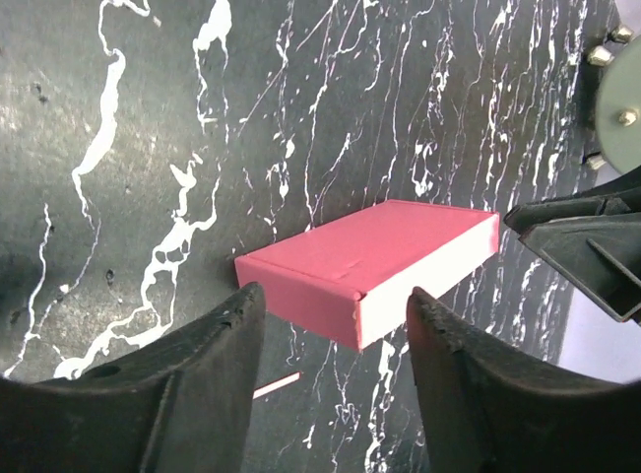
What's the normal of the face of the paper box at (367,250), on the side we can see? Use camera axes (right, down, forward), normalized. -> [-0.09, -0.95, -0.31]
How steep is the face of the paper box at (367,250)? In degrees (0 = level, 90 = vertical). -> 89°
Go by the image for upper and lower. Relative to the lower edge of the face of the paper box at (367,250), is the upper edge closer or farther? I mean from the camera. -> farther
